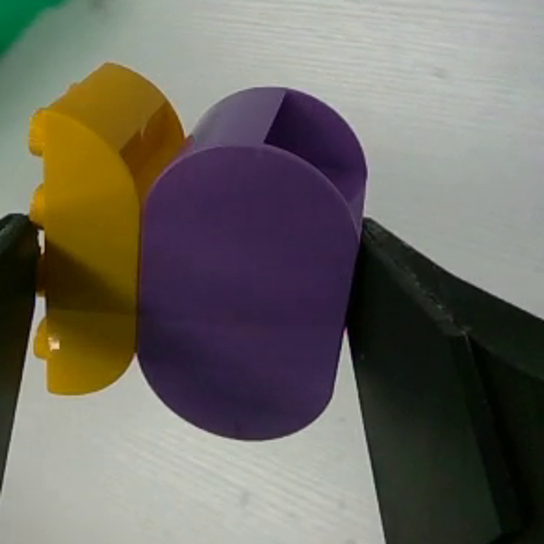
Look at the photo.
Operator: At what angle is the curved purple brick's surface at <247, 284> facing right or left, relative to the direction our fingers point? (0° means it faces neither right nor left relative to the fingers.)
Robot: 14 degrees left.
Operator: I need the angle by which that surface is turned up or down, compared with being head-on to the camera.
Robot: 29 degrees down.
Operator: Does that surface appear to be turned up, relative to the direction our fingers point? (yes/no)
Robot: Yes.
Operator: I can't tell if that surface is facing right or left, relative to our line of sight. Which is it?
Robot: Left.
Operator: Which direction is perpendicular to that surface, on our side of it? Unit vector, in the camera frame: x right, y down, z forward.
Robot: [-0.12, 0.47, -0.87]
